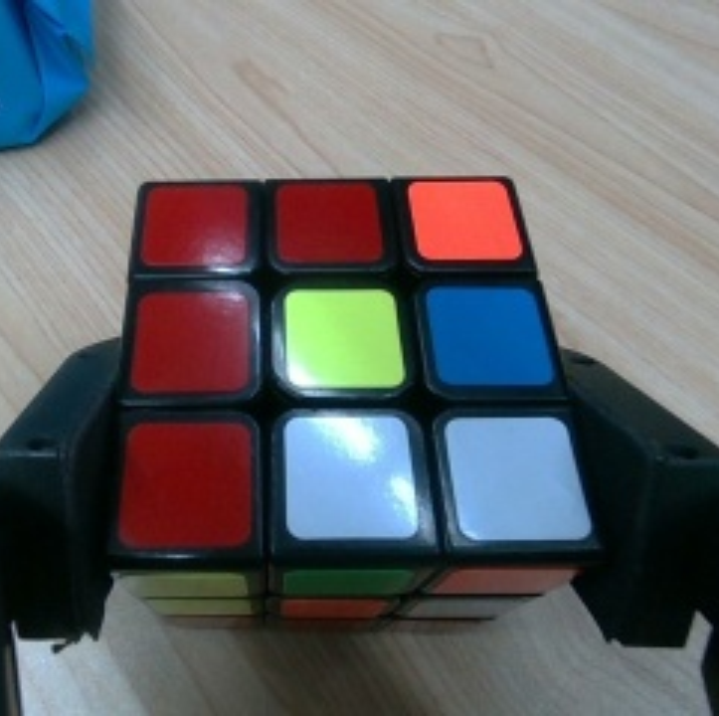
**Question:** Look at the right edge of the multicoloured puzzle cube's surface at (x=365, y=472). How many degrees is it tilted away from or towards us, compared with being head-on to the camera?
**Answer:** away from us by 7°

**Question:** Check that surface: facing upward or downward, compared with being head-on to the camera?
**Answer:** upward

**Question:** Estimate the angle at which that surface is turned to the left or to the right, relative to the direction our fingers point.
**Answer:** to the left by 3°

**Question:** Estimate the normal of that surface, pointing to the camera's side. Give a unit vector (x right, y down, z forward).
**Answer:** [0.10, -0.45, -0.89]

